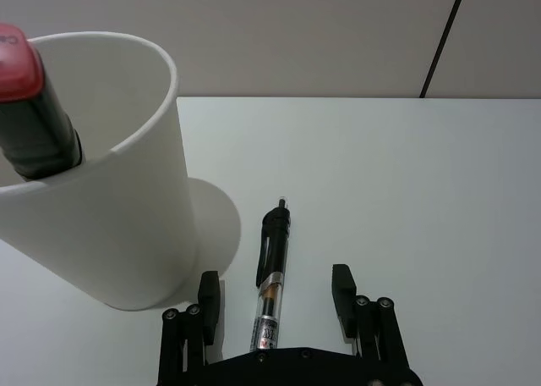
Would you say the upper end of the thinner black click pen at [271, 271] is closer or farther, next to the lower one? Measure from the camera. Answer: farther
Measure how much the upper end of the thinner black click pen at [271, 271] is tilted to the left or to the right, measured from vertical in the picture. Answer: to the right by 5 degrees
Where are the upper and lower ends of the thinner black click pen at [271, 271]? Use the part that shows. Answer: [278, 197] and [264, 352]
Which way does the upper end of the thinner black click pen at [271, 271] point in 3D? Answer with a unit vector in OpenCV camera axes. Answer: (0.08, -0.79, 0.60)
